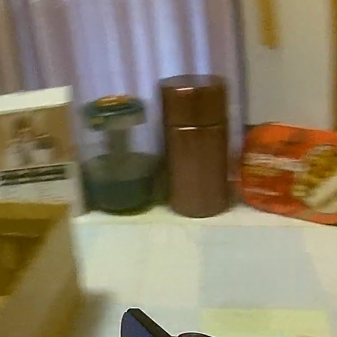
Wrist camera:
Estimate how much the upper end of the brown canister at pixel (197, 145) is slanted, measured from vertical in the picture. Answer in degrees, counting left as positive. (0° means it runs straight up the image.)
5

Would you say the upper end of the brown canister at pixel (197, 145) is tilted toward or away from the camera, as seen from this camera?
toward

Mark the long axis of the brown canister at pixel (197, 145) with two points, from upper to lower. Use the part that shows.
(189, 75) and (201, 217)

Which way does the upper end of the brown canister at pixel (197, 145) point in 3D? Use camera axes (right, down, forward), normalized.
(-0.09, -0.94, -0.32)

